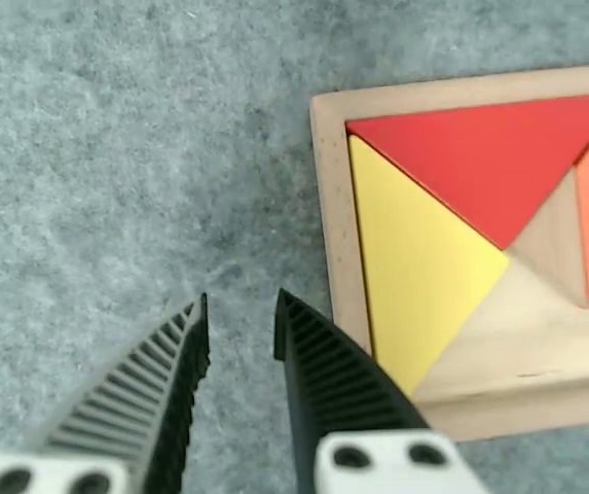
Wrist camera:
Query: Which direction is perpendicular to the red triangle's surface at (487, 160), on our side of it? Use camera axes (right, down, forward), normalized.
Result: [0.10, -0.02, -0.99]
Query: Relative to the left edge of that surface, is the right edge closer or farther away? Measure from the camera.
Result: farther away
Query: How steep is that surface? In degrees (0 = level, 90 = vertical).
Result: 1 deg
